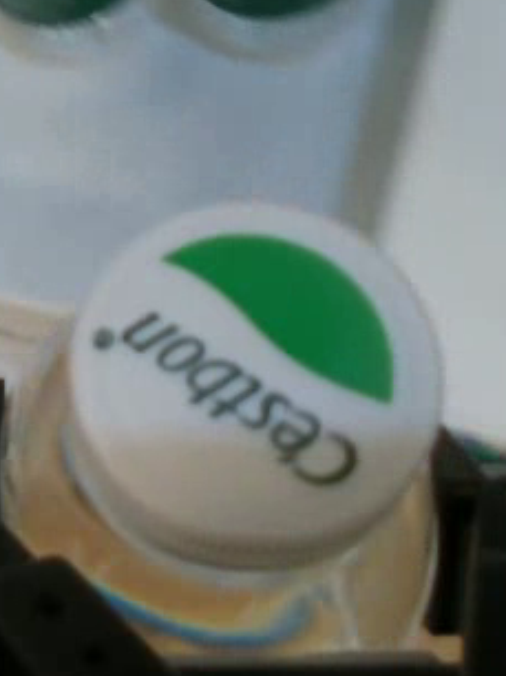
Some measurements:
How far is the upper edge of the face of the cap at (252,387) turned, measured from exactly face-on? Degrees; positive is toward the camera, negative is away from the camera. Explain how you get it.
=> Normal (right, down, forward): x=0.05, y=-0.45, z=-0.89
Result: -25
